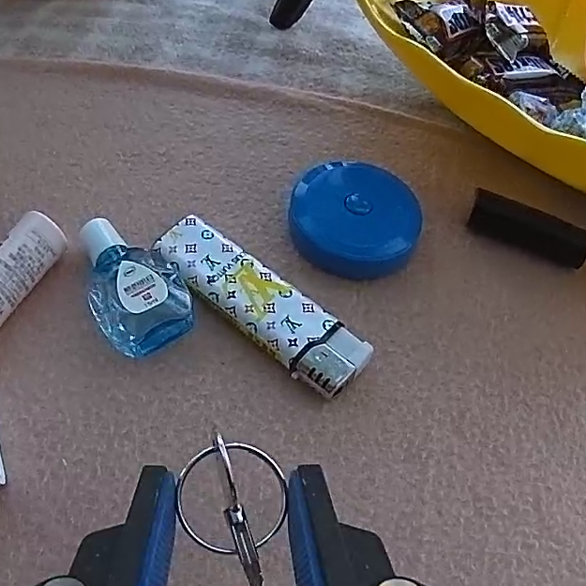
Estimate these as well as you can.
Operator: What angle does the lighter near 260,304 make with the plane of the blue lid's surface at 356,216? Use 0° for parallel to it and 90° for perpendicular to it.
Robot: 0°.
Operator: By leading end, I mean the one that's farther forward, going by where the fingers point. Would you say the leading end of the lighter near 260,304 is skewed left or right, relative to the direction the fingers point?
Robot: Left.
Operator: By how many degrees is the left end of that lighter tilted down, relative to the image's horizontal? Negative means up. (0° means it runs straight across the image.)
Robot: -38
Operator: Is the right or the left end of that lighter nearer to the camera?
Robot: The right end.
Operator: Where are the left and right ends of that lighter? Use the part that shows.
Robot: 164,230 and 355,379
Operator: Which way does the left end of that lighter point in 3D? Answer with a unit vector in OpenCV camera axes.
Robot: (-0.76, -0.57, 0.30)
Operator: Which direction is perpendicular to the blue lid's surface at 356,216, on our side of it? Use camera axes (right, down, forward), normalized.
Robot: (0.08, -0.53, -0.84)
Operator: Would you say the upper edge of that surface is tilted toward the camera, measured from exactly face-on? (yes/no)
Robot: No.
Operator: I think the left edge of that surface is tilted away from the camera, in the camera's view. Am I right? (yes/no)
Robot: No.
